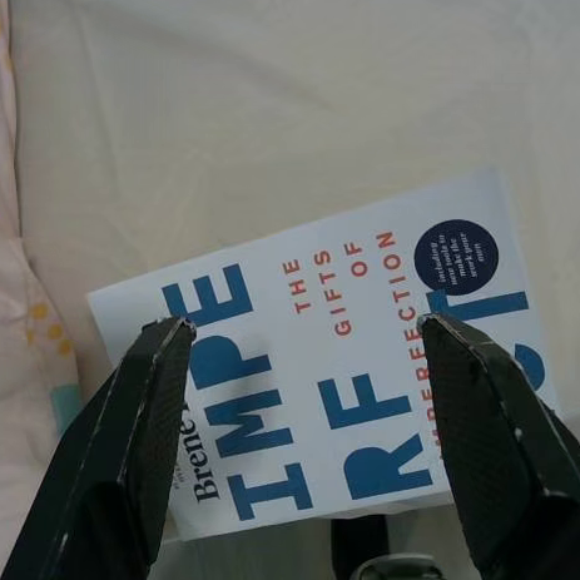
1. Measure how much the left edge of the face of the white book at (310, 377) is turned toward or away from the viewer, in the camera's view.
2 deg away.
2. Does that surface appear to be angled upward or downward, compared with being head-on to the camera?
Down.
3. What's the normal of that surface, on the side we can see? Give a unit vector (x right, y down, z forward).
x=-0.07, y=0.12, z=-0.99
